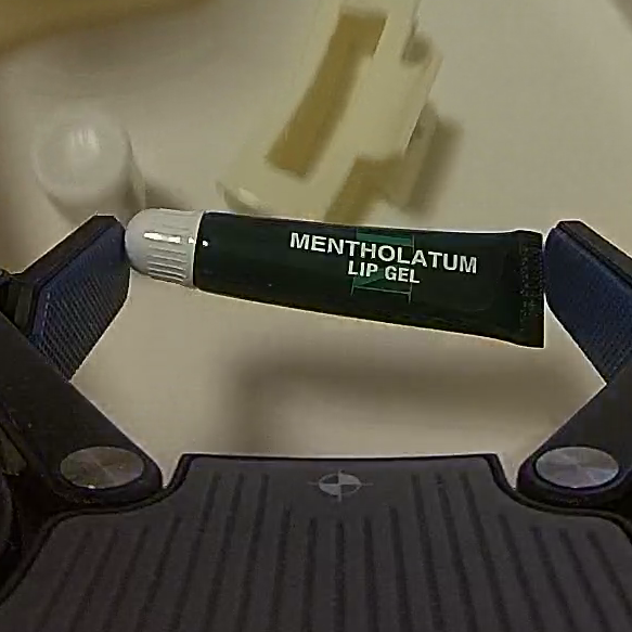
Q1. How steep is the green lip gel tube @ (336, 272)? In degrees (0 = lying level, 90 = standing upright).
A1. 2°

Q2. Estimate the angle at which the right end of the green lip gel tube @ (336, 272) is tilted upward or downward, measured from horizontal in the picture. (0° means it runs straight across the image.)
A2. down by 8°

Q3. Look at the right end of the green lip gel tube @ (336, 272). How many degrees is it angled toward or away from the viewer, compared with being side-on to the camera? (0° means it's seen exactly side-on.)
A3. away by 2°

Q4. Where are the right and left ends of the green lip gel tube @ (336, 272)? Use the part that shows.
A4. (549, 296) and (124, 237)

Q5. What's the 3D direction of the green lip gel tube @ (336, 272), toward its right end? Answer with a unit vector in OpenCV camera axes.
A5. x=0.99, y=0.14, z=0.02

